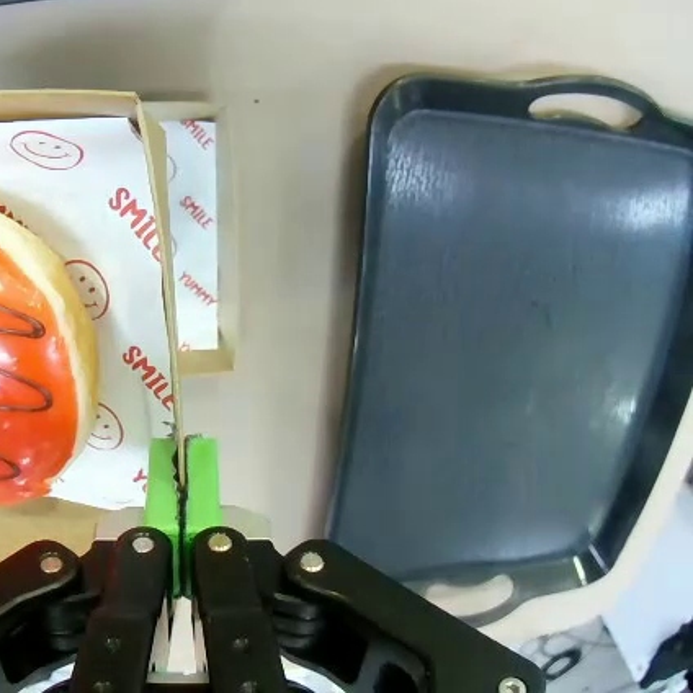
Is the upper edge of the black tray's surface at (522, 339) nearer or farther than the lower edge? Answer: nearer
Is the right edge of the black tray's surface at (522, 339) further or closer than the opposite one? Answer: further
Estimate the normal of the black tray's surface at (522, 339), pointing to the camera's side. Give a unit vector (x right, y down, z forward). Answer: (0.22, 0.43, -0.88)
